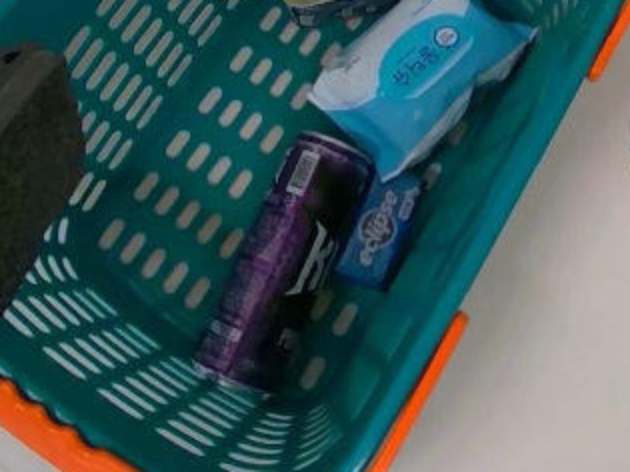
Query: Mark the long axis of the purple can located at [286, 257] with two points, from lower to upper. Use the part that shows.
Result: [227, 384] and [340, 142]
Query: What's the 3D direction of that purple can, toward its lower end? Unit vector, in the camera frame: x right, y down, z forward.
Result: (-0.42, 0.91, -0.08)
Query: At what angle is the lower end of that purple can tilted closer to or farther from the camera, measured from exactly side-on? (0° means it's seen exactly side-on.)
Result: Closer to the camera by 2°.
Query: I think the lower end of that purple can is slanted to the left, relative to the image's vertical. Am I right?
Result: Yes.
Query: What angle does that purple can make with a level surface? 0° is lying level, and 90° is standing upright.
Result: 2°.
